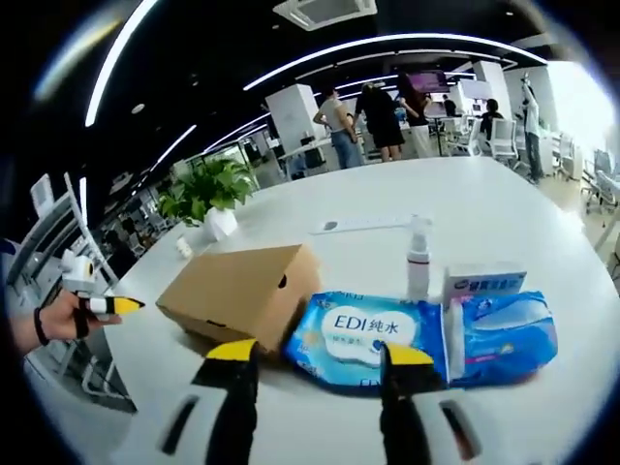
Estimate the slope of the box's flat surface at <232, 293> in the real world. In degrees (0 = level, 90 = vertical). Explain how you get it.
Normal (right, down, forward): (-0.32, -0.77, -0.55)
Up: (-0.33, -0.84, -0.44)
Result: 7°.
